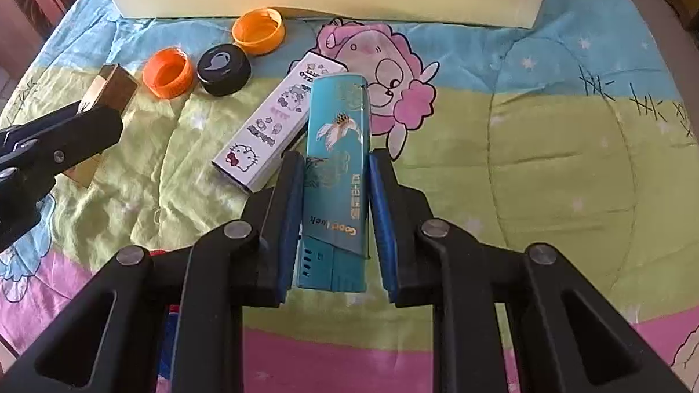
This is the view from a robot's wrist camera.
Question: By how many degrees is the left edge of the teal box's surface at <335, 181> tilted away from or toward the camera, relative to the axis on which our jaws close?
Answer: Away by 6 deg.

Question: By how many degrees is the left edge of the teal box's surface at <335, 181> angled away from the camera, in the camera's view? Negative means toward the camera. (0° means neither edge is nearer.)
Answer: 7

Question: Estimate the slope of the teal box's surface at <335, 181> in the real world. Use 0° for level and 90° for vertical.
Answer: 2 deg.

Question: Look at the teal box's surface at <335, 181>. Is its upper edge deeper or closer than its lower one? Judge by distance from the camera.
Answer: Deeper.

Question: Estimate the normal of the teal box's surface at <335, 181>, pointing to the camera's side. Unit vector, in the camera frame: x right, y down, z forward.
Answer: (-0.07, -0.29, -0.95)

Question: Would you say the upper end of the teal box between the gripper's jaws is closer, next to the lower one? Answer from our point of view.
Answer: No.

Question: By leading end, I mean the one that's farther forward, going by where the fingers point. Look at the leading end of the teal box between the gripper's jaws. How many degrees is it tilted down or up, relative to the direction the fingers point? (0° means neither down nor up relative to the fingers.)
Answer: Up by 38 deg.

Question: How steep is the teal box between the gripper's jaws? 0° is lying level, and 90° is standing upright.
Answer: 2 deg.

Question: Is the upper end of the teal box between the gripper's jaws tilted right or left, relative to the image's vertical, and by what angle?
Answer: Right by 2 deg.

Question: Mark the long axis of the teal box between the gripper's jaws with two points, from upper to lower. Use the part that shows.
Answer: <340, 73> and <331, 290>

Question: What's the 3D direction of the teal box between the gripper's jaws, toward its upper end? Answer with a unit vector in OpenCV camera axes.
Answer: (0.02, -0.96, 0.29)

